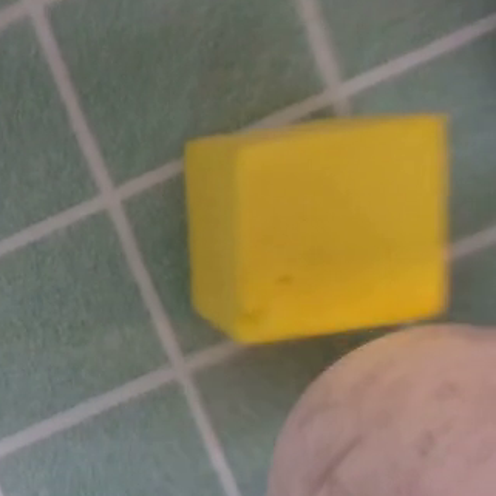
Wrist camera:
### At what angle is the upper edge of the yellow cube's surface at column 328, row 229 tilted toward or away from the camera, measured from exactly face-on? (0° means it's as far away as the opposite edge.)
5° toward the camera

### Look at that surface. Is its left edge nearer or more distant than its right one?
nearer

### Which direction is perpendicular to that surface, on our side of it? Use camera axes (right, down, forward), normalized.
(0.26, 0.10, -0.96)

